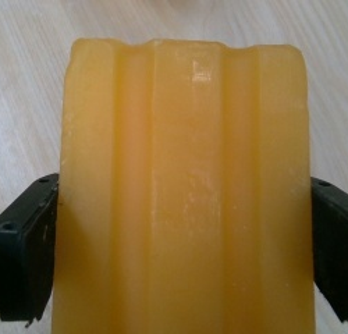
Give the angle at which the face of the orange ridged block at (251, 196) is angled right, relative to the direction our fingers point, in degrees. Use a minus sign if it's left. -1
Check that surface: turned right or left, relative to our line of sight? right
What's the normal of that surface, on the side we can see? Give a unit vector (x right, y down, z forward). x=0.07, y=-0.10, z=-0.99
